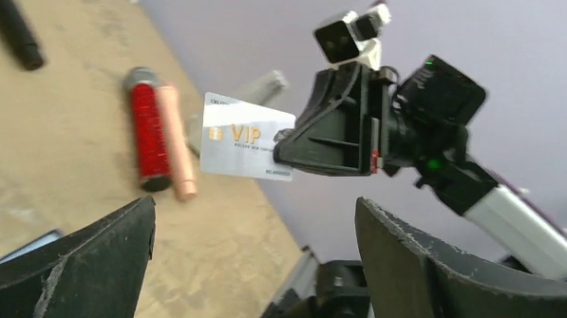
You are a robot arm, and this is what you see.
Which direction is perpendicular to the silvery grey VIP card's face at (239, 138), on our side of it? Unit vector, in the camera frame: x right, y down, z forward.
(0.63, -0.02, -0.78)
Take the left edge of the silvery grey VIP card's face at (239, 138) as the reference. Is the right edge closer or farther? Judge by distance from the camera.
Farther.
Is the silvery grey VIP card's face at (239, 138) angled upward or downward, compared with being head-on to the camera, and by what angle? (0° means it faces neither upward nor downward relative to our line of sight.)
Up by 4 degrees.
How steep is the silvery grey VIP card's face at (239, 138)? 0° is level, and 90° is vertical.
45 degrees.
